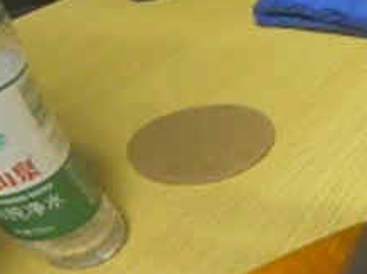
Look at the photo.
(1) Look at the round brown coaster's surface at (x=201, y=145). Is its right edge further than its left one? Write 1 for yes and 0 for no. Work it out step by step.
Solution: Normal (right, down, forward): [-0.27, -0.79, -0.56]
Result: 0
